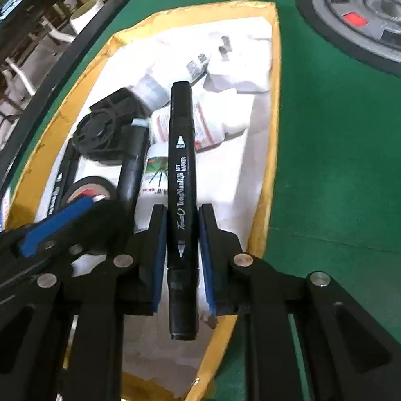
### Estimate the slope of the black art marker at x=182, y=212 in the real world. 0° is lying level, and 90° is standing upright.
0 degrees

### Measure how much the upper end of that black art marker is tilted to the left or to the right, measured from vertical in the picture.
To the left by 1 degree

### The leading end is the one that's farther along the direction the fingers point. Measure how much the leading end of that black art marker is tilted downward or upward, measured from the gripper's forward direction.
Upward by 44 degrees

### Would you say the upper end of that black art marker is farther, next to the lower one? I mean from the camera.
Yes

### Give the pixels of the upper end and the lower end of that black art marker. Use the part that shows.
x=181, y=81 and x=184, y=340

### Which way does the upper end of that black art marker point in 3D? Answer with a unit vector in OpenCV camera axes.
x=-0.04, y=-0.95, z=0.31

